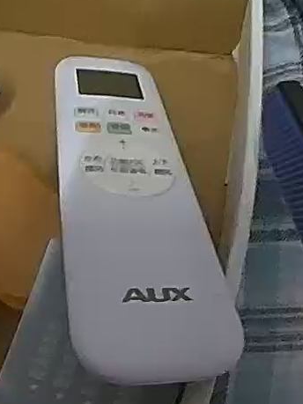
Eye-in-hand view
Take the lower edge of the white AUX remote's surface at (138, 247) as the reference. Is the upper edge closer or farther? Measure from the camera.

Farther.

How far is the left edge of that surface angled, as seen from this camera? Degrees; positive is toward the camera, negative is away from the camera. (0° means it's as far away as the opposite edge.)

10

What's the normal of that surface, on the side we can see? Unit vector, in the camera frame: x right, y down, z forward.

x=0.14, y=-0.71, z=-0.69

